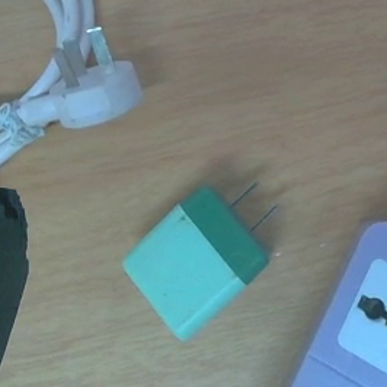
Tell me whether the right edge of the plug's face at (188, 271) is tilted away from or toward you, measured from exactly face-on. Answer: toward
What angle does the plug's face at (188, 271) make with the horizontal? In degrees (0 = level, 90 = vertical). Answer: 4°
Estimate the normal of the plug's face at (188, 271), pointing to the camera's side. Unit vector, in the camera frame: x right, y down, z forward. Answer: [-0.24, -0.01, -0.97]
